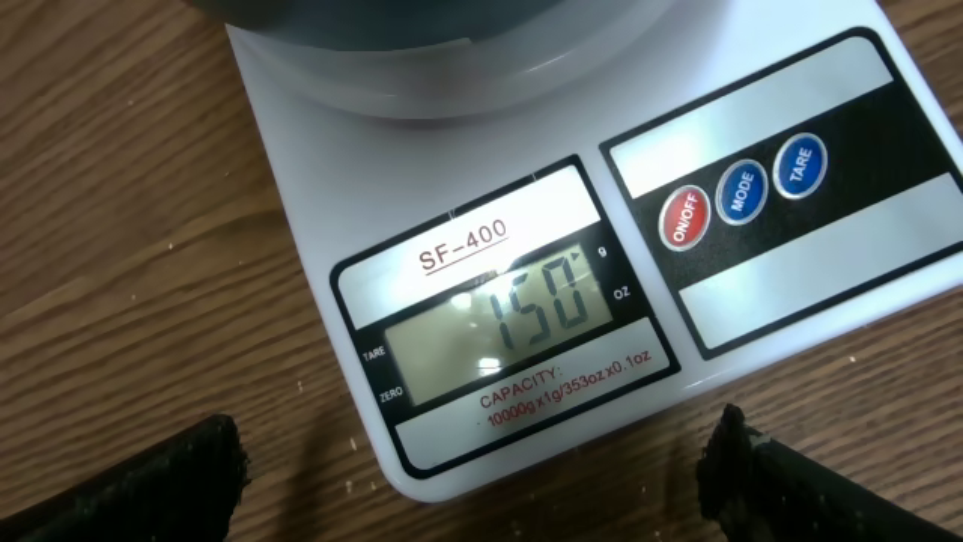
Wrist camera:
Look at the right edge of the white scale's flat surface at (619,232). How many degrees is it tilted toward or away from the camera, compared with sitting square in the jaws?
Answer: 7 degrees toward
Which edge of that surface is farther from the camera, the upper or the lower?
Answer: upper
